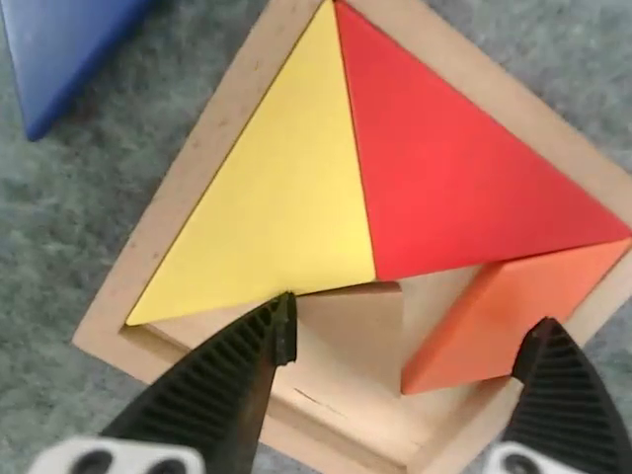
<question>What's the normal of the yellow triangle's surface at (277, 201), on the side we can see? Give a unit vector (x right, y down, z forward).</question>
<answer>[0.00, 0.32, -0.95]</answer>
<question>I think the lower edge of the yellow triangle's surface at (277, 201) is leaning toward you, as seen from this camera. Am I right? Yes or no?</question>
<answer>No</answer>
